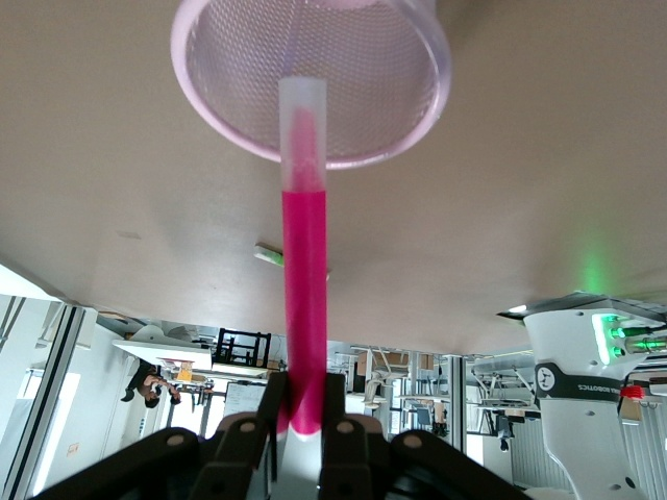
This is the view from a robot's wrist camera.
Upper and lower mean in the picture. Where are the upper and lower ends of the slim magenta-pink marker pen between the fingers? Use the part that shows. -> (301, 77) and (309, 436)
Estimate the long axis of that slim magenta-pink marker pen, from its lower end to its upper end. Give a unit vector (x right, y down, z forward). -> x=0.00, y=-0.97, z=-0.23
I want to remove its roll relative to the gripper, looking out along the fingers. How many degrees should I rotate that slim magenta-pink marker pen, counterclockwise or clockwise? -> 0°
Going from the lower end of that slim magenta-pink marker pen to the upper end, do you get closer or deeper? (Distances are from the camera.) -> closer
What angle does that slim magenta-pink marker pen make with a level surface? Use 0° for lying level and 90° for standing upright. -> 55°
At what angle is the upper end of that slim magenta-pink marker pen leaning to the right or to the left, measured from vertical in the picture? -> 1° to the left
